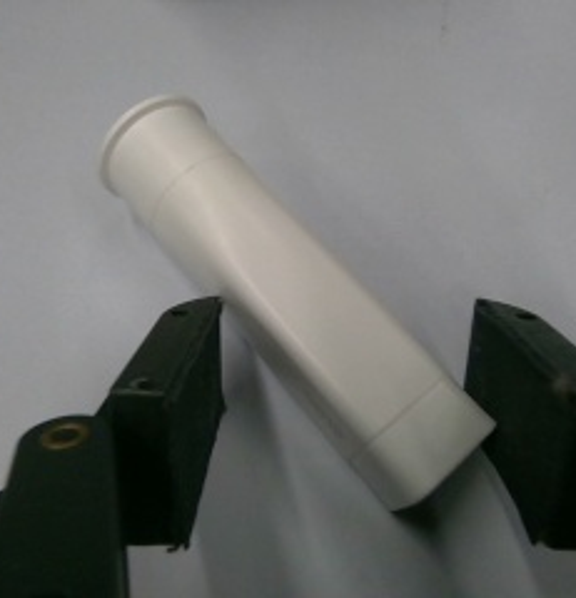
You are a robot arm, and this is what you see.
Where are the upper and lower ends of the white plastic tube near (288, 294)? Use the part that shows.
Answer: (130, 109) and (445, 478)
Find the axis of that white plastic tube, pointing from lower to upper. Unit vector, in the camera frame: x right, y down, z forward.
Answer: x=-0.63, y=-0.74, z=0.24
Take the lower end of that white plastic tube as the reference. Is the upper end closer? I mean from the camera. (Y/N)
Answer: N
